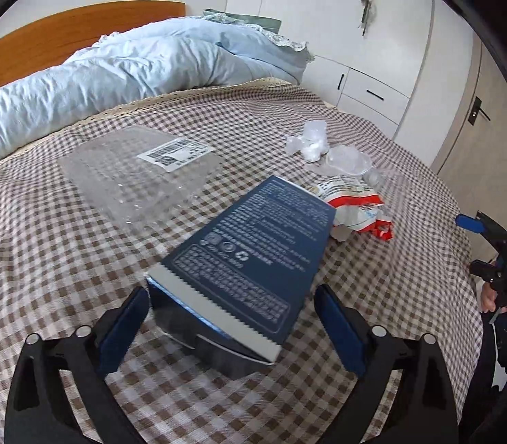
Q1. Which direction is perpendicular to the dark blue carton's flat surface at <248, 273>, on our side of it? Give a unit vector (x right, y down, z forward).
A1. [0.25, -0.72, -0.64]

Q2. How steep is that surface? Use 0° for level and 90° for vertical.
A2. 5 degrees

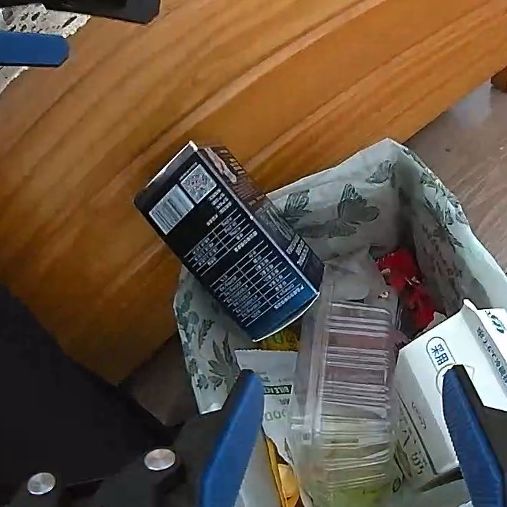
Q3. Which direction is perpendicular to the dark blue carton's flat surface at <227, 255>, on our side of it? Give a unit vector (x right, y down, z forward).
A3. [-0.27, 0.30, -0.92]

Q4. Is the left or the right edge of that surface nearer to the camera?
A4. Right

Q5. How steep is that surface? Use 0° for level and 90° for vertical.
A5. 46 degrees

